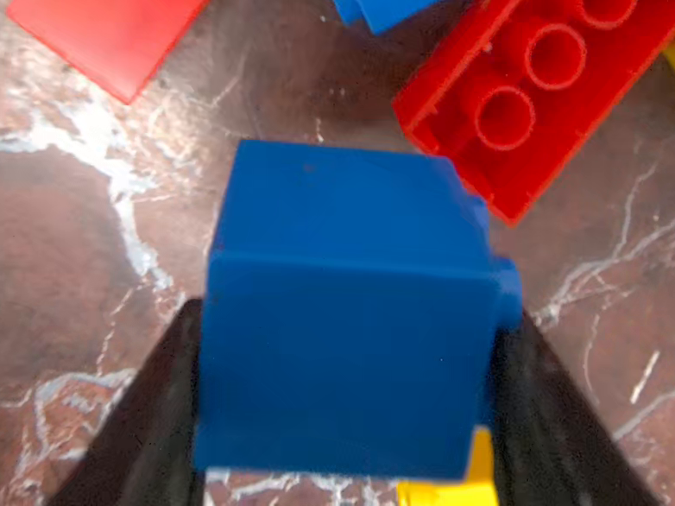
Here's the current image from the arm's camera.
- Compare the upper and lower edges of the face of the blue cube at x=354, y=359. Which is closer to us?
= Upper.
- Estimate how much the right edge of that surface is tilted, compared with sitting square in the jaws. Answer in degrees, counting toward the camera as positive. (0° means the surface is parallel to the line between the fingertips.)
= -1
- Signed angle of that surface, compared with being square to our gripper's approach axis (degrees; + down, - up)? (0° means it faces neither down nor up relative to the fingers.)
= -18
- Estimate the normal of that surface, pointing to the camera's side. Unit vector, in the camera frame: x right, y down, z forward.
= [0.02, 0.52, -0.85]
